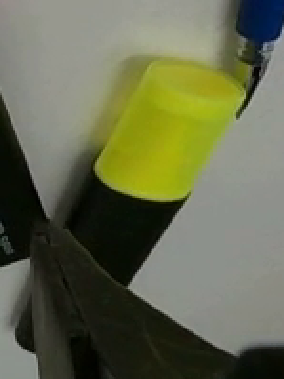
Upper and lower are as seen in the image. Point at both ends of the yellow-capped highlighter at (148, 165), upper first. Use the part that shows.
(204, 63) and (93, 266)
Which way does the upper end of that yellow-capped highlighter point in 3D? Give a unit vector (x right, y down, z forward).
[0.40, -0.73, -0.55]
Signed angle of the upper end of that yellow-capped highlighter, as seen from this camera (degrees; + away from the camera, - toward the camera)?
-33
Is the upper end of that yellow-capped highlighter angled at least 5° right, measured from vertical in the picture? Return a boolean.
True
